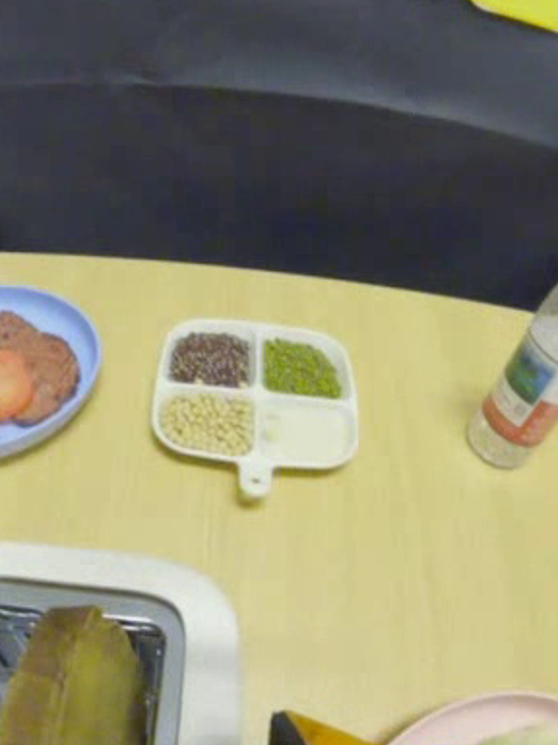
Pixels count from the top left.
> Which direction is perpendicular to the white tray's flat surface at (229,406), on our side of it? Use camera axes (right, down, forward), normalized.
(0.21, -0.70, -0.69)
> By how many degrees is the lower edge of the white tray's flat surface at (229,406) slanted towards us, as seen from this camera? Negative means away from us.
41
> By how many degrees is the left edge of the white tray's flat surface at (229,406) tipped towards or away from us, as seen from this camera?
Towards us by 12°
